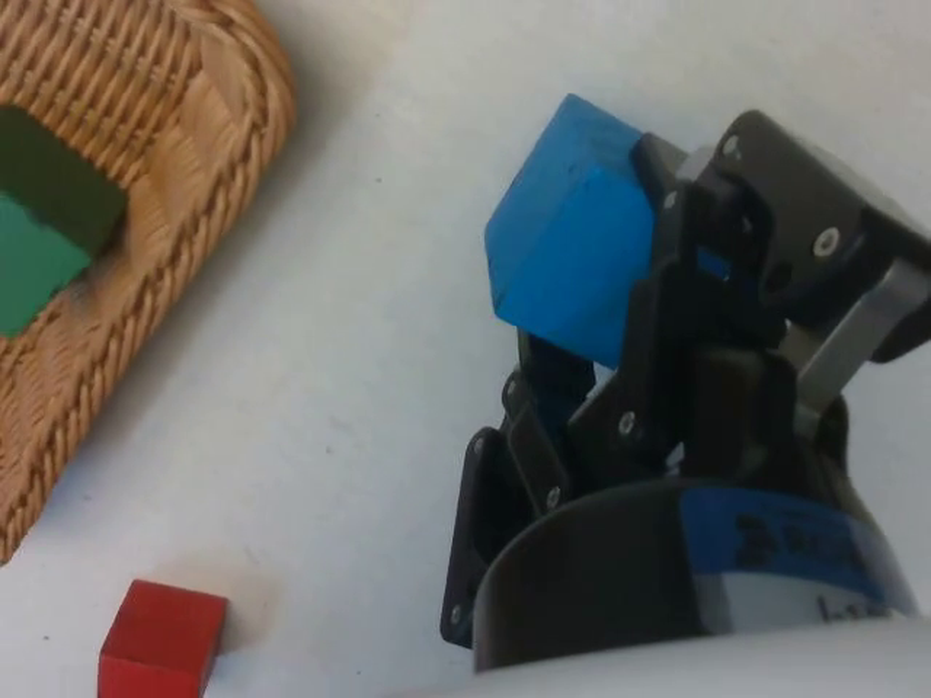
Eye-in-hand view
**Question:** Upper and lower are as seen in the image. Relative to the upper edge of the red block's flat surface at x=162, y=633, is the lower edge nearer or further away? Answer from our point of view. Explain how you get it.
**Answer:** Normal (right, down, forward): x=0.28, y=-0.80, z=-0.52
Result: Nearer.

